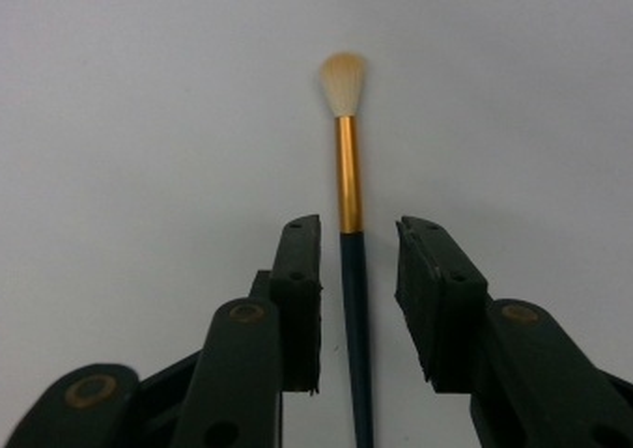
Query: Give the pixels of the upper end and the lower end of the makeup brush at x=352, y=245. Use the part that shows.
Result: x=340, y=53 and x=364, y=447
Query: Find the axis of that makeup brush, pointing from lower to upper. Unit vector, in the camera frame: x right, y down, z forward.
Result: [-0.08, -0.98, -0.19]
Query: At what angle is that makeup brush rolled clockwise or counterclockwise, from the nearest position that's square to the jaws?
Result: Counterclockwise by 4 degrees
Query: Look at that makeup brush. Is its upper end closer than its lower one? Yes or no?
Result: Yes
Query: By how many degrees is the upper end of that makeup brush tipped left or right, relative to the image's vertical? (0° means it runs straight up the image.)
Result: Left by 3 degrees
